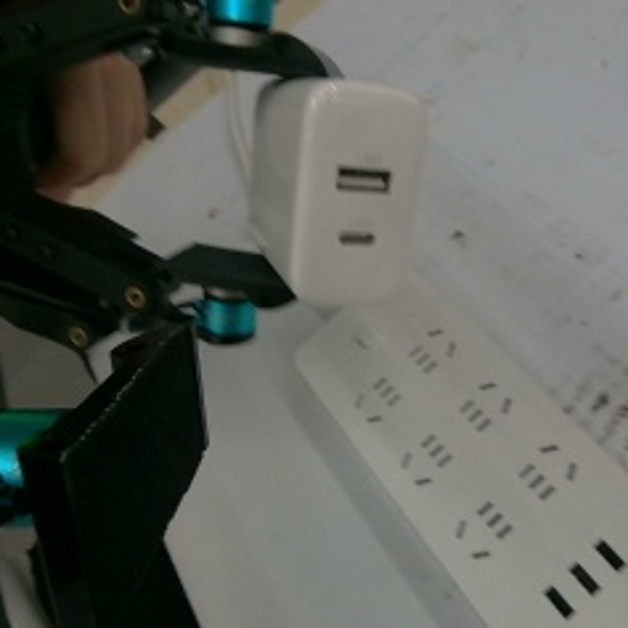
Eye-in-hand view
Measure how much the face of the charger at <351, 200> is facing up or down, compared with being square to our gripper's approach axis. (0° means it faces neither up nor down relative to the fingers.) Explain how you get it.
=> Normal (right, down, forward): (0.18, 0.38, -0.91)
Fingers: (0.09, -0.30, 0.95)
Result: 5° down
